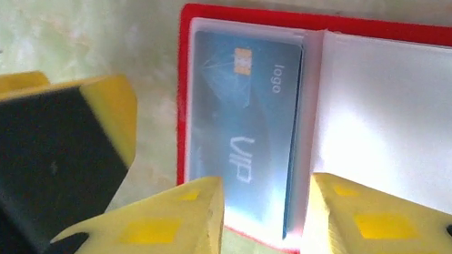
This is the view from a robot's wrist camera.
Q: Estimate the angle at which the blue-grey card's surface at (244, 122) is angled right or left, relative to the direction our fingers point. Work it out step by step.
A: Normal (right, down, forward): x=-0.59, y=0.27, z=-0.76
Fingers: x=0.08, y=-0.59, z=0.80
Result: Left by 32°.
